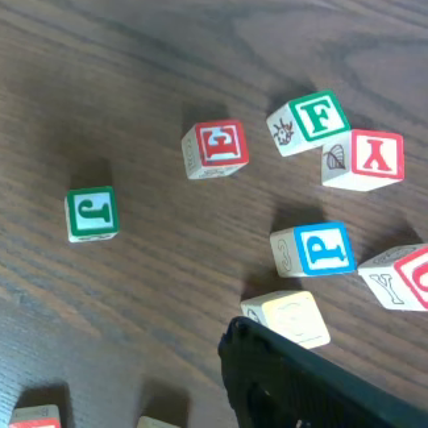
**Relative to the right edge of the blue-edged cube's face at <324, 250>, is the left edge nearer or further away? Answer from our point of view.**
Nearer

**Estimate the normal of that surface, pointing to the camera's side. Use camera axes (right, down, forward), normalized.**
[0.31, -0.19, -0.93]

